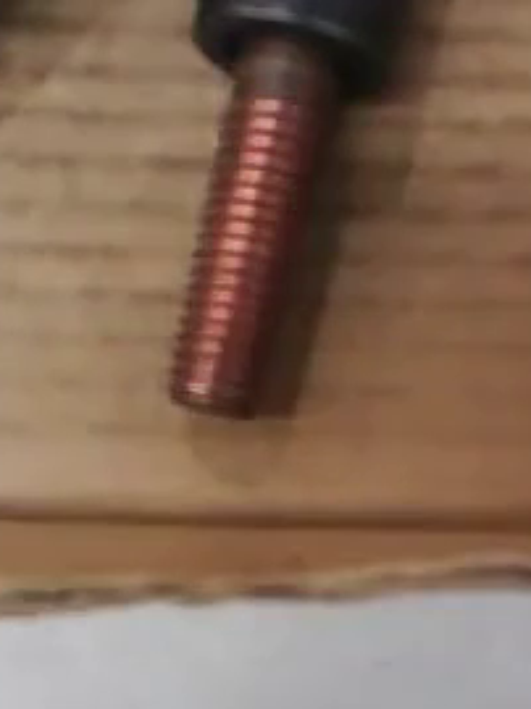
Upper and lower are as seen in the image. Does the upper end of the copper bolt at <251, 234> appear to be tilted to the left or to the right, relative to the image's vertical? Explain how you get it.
Ends: upper <300, 40>; lower <206, 413>
Result: Right.

